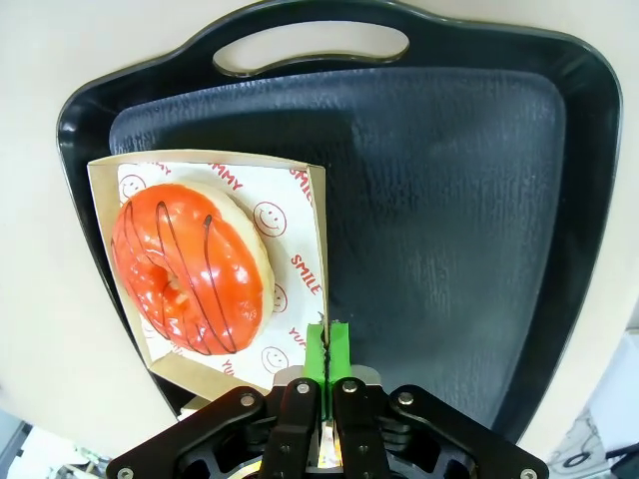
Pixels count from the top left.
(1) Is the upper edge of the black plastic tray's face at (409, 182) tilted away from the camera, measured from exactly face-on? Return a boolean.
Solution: false
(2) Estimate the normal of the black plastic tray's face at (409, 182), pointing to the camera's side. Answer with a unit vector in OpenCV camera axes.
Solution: x=-0.12, y=0.47, z=-0.88
